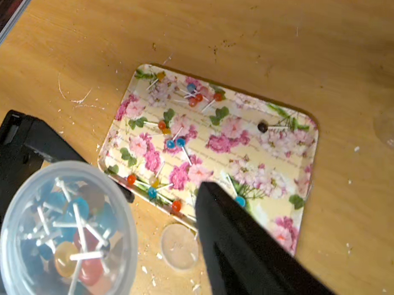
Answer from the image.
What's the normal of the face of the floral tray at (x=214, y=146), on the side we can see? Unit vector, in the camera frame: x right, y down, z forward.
(-0.07, -0.21, -0.97)
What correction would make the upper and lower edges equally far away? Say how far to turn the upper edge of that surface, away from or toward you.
turn it toward me by 13 deg
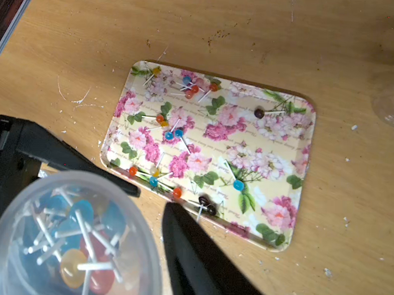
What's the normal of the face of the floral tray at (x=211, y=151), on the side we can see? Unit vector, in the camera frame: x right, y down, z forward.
(-0.04, -0.16, -0.99)
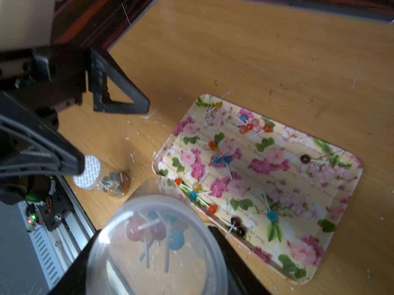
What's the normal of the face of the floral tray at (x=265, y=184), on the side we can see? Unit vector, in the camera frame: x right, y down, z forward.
(-0.09, -0.38, -0.92)
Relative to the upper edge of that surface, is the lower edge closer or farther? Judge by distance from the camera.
closer
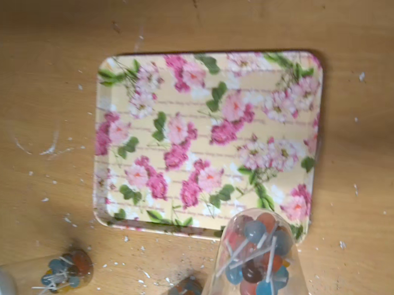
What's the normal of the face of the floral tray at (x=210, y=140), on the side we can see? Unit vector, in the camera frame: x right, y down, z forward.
(-0.38, -0.18, -0.91)
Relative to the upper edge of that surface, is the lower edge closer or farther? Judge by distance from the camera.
closer
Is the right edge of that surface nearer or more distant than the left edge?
nearer
